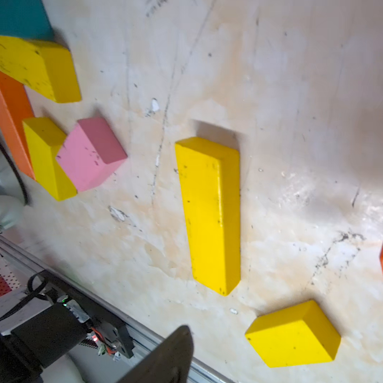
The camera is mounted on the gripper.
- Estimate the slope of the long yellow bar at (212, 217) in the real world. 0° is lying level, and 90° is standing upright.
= 1 degree
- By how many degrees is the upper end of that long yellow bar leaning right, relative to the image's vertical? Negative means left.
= -3
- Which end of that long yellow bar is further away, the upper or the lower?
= lower
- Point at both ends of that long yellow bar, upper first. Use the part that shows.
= (208, 137) and (216, 297)
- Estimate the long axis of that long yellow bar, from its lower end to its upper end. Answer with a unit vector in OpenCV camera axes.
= [-0.07, -0.88, -0.47]
